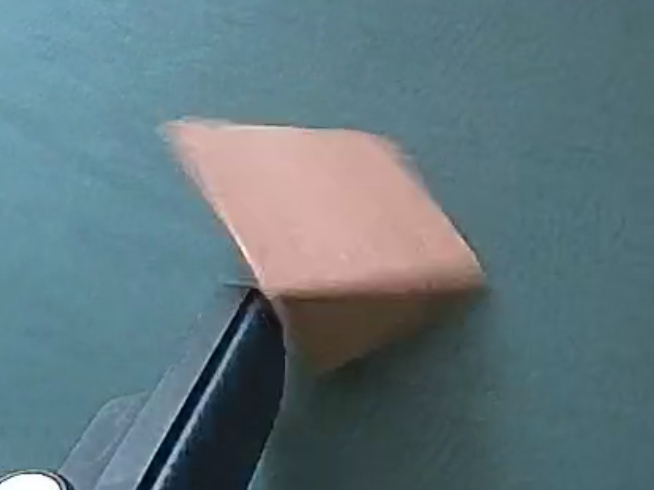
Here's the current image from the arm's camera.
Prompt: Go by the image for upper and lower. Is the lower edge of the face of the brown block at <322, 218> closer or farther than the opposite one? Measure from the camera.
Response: Closer

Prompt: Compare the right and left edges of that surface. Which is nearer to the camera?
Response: The left edge

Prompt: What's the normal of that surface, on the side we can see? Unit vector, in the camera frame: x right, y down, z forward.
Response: (0.22, -0.68, -0.70)

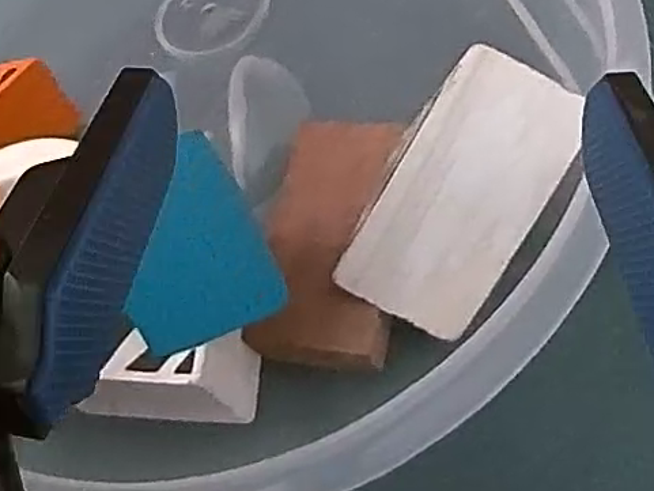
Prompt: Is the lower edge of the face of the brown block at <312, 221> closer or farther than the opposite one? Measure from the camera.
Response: Closer

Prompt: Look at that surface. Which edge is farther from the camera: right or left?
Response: The left edge

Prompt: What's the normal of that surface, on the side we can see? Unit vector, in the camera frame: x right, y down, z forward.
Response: (-0.29, -0.46, -0.84)

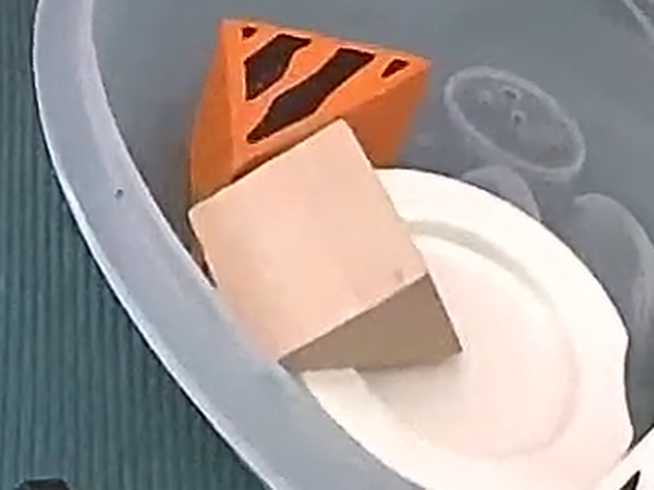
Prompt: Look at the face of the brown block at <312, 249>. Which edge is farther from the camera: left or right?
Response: The left edge

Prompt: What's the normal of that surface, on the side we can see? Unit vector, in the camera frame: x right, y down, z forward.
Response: (-0.21, -0.47, -0.86)

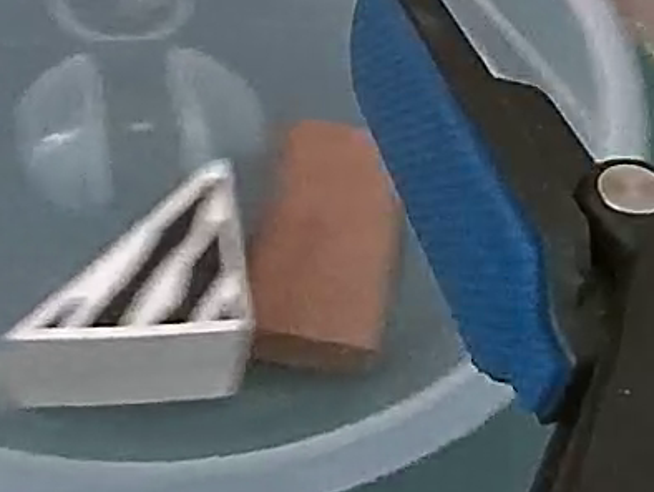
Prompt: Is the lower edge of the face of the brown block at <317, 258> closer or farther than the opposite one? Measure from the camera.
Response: Closer

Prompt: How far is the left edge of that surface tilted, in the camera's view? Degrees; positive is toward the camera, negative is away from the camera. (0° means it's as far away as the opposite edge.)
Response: 9

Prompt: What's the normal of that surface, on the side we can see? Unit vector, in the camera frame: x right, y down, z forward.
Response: (0.13, -0.59, -0.79)

